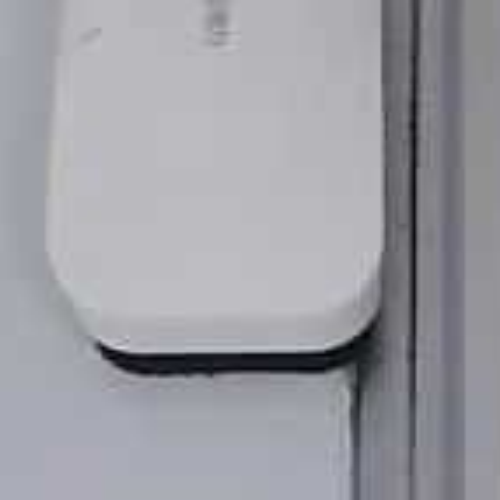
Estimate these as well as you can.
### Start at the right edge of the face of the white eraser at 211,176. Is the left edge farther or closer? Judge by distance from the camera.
Farther.

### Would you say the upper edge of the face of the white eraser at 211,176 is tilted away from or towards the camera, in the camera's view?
Away from the camera.

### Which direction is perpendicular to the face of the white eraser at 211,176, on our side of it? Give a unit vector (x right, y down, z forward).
(-0.13, -0.53, -0.84)

